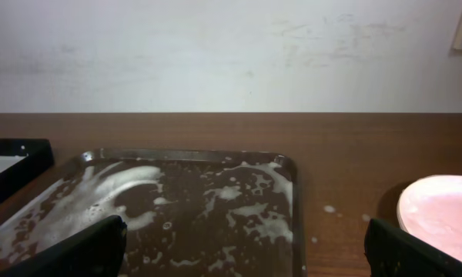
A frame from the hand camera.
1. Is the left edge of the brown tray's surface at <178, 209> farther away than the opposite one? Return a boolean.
True
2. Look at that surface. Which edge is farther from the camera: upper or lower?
The upper edge
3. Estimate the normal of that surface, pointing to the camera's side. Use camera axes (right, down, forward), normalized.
[-0.09, -0.87, -0.48]
